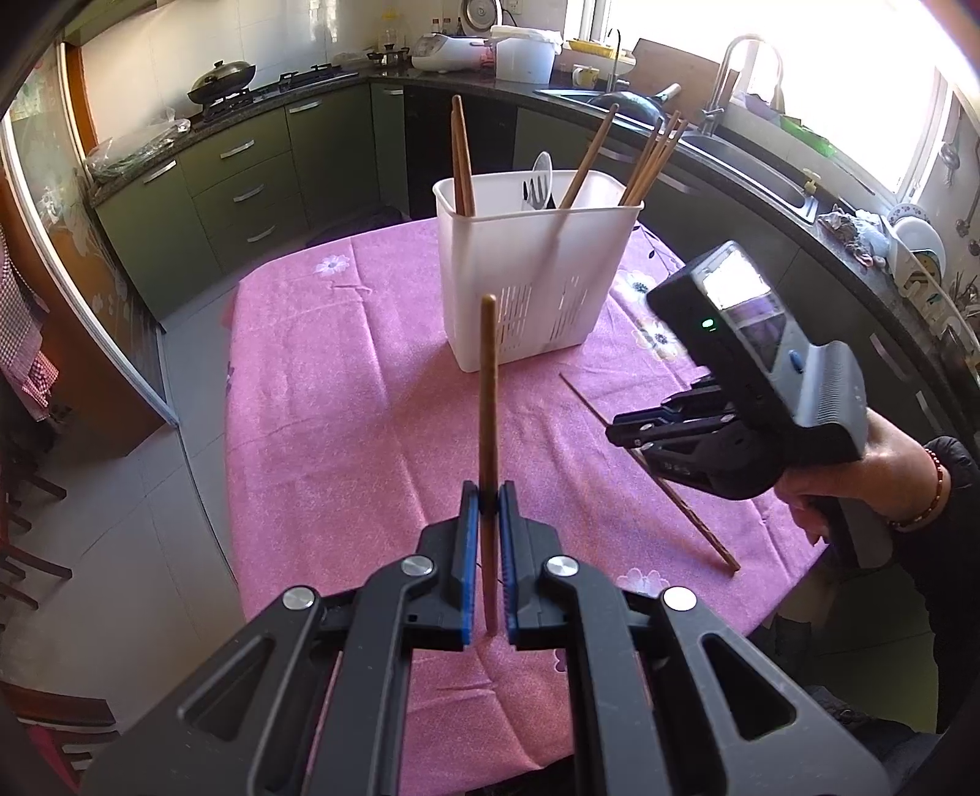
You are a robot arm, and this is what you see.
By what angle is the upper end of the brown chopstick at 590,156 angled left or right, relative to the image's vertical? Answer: 27° right
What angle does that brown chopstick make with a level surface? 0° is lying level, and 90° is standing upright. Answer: 76°
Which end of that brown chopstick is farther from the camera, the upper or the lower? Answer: the lower end
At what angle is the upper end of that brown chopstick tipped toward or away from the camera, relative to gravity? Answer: 6° away from the camera
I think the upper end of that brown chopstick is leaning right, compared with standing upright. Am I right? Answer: yep
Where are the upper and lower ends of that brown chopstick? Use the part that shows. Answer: 616,103 and 563,210
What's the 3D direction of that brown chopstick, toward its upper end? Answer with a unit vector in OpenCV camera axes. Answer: (0.30, -0.55, -0.78)
